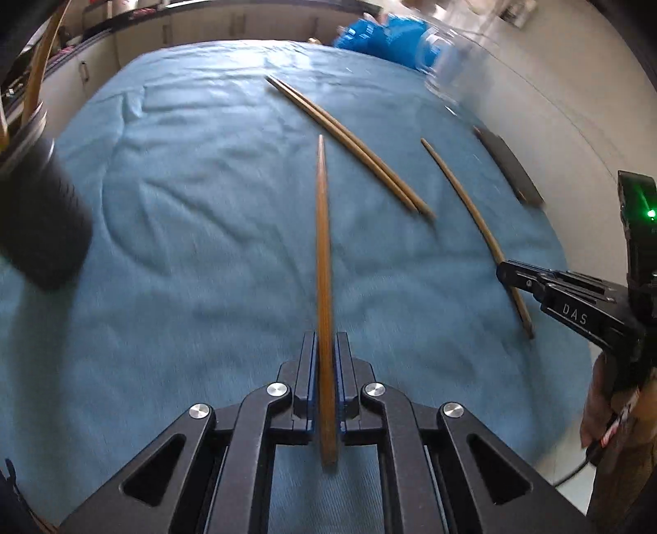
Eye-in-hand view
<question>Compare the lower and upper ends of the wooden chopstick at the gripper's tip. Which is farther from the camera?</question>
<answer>Upper.</answer>
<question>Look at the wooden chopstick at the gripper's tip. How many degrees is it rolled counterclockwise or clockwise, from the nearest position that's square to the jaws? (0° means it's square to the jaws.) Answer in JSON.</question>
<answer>{"direction": "CCW", "degrees": 2}</answer>
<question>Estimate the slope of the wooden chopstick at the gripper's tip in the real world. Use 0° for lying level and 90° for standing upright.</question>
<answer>1°.</answer>
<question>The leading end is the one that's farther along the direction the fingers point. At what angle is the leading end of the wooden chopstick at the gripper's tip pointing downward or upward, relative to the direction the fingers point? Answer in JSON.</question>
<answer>{"direction": "up", "degrees": 49}</answer>
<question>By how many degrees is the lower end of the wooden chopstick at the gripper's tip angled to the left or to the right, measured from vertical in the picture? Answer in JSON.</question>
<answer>{"direction": "right", "degrees": 1}</answer>
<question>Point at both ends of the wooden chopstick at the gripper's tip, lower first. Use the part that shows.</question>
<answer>(x=329, y=466) and (x=320, y=134)</answer>
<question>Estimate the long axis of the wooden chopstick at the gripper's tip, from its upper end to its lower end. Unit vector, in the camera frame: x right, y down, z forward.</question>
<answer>[0.03, 0.89, -0.46]</answer>
